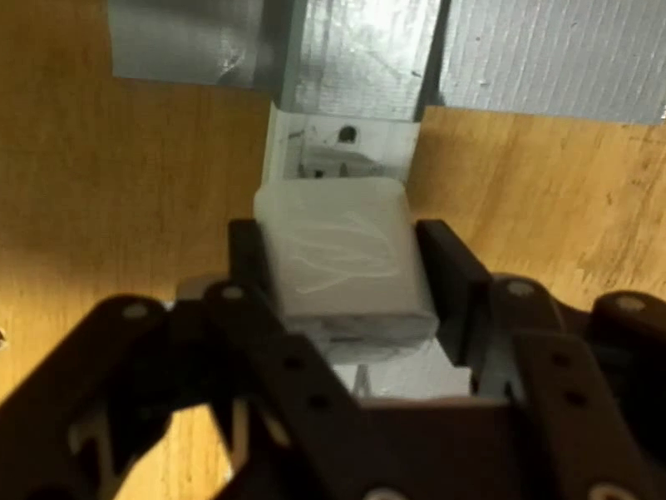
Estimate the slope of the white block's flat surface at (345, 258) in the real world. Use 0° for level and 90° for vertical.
62 degrees
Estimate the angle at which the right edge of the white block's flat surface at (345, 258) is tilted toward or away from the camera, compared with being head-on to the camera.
7 degrees away
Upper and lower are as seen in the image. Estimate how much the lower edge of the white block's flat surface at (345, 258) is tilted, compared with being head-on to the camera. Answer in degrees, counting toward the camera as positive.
35
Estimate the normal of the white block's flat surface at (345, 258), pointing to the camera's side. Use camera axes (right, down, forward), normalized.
[0.09, -0.58, -0.81]
